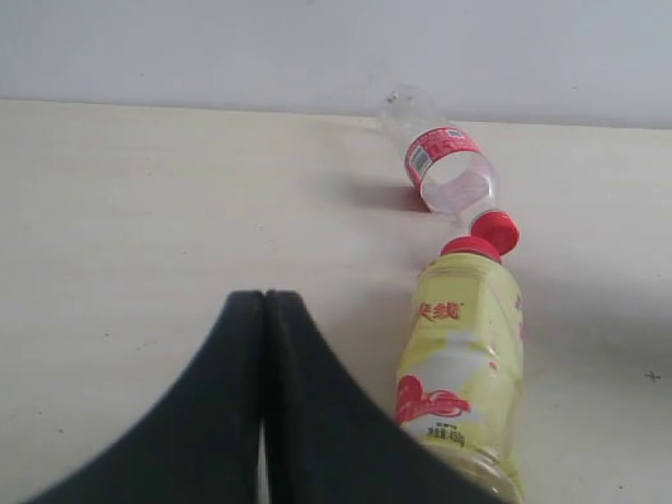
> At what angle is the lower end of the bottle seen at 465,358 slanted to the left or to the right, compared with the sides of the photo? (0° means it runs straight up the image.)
to the left by 3 deg
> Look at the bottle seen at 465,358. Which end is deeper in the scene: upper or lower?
the upper end
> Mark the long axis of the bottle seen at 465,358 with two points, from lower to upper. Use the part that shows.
457,493 and 472,236
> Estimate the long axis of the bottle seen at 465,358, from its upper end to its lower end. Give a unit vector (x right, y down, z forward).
x=-0.22, y=0.55, z=-0.80
